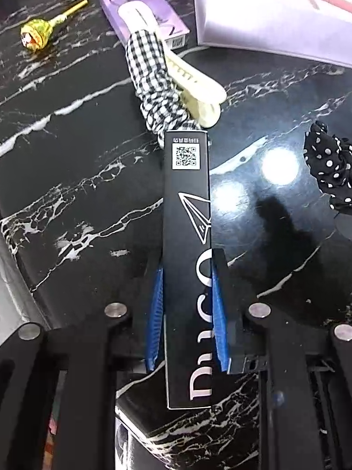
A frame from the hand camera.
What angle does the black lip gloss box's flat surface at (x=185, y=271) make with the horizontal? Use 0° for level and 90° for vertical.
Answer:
4°
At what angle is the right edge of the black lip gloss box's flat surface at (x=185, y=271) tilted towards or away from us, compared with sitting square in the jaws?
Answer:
away from us by 2°
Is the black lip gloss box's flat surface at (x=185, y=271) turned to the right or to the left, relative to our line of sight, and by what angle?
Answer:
to the right by 3°
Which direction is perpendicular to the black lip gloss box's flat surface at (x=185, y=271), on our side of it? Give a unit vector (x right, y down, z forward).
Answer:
[0.02, -0.05, -1.00]
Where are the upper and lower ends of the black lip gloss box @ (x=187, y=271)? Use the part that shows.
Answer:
(x=188, y=130) and (x=185, y=408)
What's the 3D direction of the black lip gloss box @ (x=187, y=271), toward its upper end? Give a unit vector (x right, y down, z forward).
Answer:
[0.02, -1.00, 0.05]
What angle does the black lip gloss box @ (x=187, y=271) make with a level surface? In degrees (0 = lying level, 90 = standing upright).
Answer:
3°
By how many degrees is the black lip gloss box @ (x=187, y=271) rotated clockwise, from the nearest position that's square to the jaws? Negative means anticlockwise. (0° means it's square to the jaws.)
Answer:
1
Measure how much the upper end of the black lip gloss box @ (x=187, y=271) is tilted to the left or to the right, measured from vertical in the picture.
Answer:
to the right by 1°
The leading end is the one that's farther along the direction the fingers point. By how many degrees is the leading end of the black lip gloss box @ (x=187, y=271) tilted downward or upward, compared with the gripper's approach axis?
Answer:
upward by 61°
